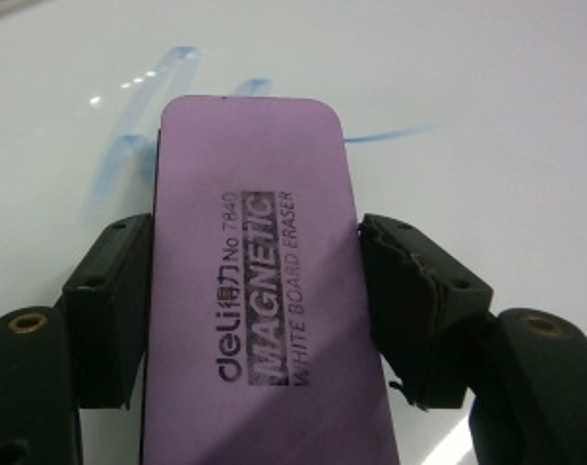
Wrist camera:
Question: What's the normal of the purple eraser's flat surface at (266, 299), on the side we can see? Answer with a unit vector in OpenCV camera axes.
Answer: x=0.20, y=-0.42, z=-0.88

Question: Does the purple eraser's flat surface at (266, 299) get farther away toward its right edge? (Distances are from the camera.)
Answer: yes

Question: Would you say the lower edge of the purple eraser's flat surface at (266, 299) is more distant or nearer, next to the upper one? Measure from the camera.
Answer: nearer

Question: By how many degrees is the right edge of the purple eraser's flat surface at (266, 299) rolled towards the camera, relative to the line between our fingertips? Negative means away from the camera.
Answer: -2

